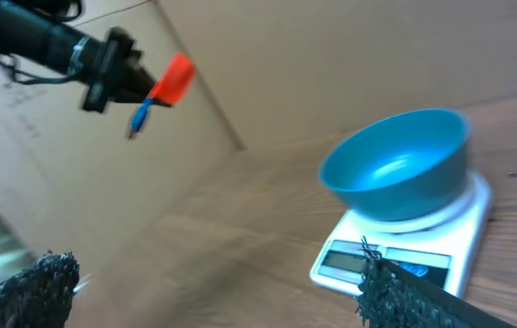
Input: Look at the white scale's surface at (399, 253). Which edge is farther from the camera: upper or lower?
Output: upper
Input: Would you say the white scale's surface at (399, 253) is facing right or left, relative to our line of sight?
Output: left
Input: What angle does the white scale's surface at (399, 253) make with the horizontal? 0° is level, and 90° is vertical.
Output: 6 degrees
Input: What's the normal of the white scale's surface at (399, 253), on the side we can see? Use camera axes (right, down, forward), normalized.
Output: x=-0.56, y=-0.75, z=-0.36
